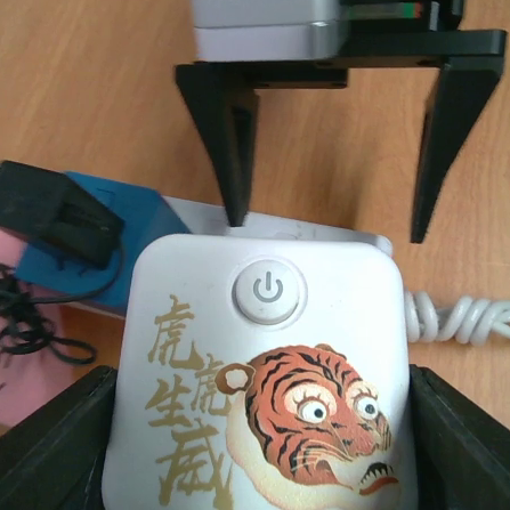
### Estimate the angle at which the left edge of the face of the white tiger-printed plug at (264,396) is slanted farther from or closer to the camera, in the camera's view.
2 degrees closer to the camera

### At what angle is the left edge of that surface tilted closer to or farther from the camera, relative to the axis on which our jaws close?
1 degree closer to the camera

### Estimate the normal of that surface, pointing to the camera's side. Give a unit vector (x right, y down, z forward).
x=0.01, y=-0.30, z=-0.95

